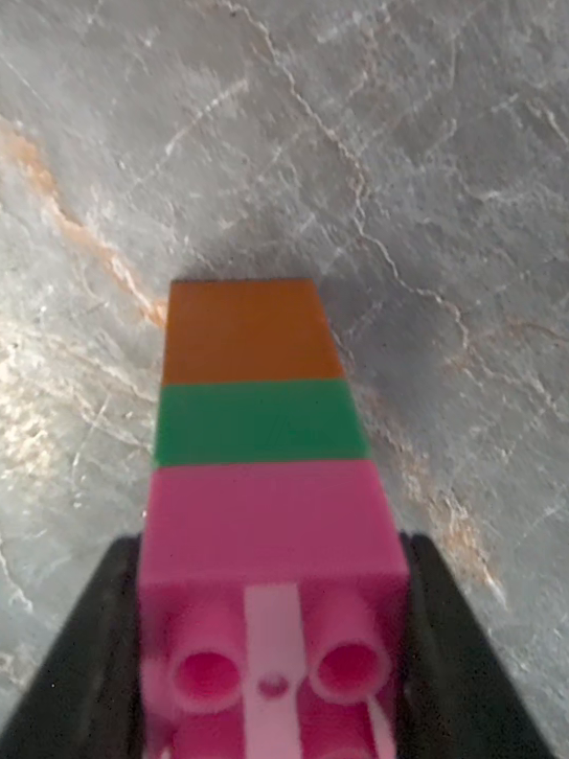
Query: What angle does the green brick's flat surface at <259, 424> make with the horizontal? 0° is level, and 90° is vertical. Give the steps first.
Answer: Normal (right, down, forward): (0.01, -0.87, -0.49)
Up: (0.12, 0.52, -0.85)
Result: 88 degrees.
